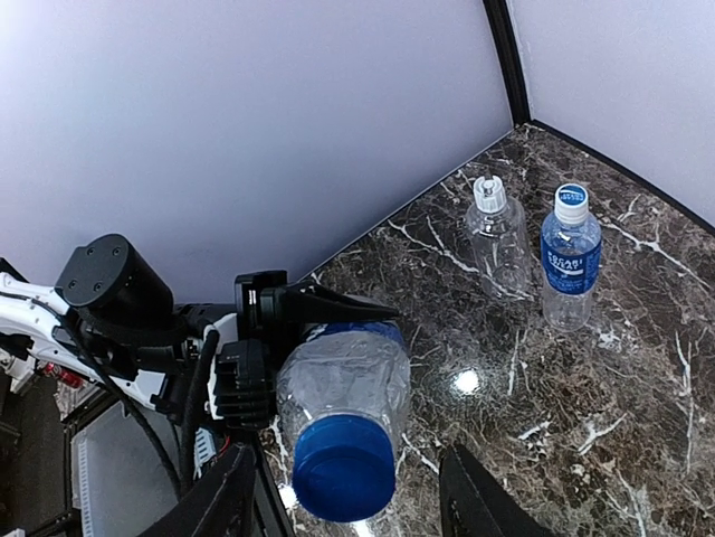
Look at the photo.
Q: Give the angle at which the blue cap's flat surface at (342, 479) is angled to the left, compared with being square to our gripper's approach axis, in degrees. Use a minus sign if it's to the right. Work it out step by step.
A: Normal (right, down, forward): [-0.02, -0.09, -1.00]
Fingers: [-0.02, -0.43, 0.90]
Result: 2
